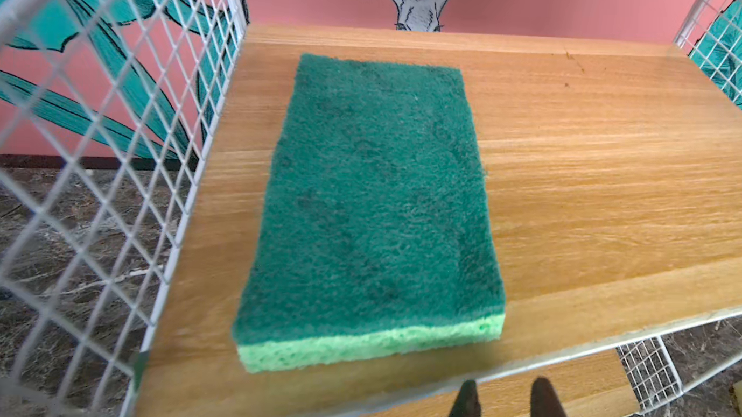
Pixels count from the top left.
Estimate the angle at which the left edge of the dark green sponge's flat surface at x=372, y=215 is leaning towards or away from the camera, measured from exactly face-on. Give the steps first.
Normal (right, down, forward): x=-0.05, y=-0.61, z=-0.79
Result: 4 deg away
